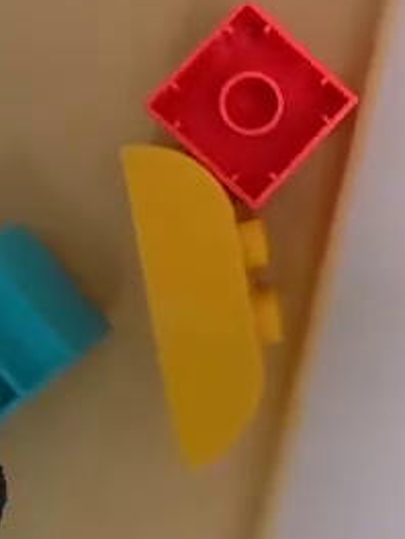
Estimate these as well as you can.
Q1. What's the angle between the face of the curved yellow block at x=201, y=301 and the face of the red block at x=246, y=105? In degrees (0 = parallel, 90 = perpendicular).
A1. 5 degrees

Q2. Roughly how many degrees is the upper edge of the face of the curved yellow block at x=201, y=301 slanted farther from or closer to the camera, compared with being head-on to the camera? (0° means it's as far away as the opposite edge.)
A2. closer to the camera by 7 degrees

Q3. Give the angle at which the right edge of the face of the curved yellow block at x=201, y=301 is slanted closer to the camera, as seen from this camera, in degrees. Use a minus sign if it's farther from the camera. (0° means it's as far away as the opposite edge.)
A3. 4

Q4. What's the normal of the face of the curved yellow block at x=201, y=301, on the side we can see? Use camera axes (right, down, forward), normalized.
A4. x=-0.07, y=0.09, z=-0.99

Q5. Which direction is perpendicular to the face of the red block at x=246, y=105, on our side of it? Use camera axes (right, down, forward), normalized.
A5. x=-0.04, y=0.02, z=-1.00

